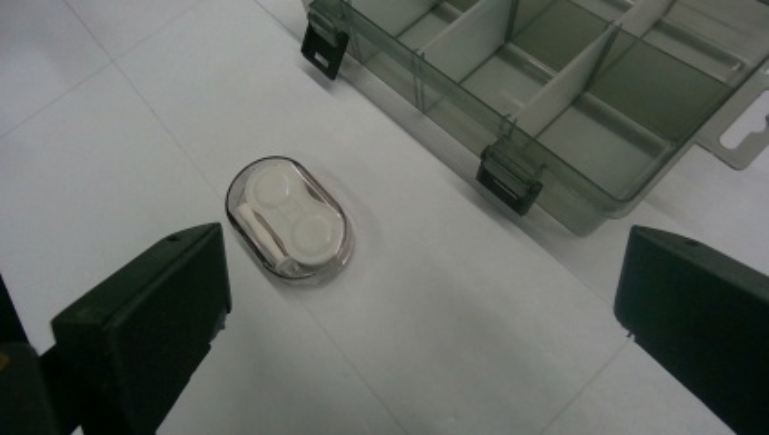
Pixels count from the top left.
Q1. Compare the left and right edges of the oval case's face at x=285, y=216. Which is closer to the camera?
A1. Right

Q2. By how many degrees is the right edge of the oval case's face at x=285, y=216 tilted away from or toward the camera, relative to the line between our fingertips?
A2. 9 degrees toward

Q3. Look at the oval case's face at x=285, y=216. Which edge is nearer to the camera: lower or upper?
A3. Lower

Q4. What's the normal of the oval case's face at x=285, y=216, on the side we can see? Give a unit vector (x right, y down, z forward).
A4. (-0.14, -0.33, -0.93)

